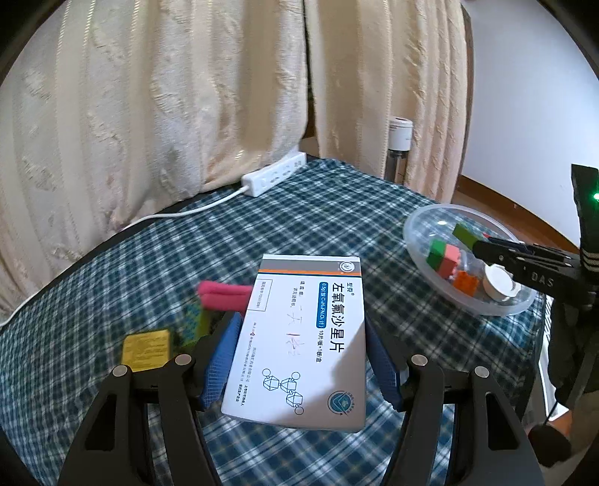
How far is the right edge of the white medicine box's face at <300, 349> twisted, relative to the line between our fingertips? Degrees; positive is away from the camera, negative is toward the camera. -5
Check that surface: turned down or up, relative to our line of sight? Up
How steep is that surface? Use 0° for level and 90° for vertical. 2°
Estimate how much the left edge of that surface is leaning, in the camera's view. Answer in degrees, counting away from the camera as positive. 4
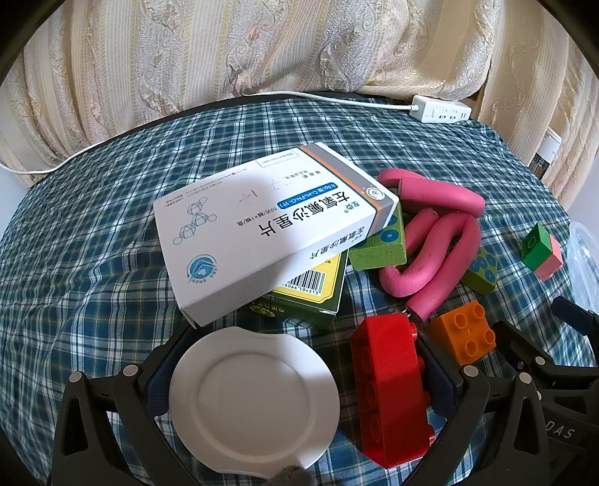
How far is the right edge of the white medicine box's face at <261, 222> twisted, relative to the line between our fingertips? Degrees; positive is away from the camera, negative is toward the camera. 2
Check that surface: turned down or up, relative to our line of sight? Up
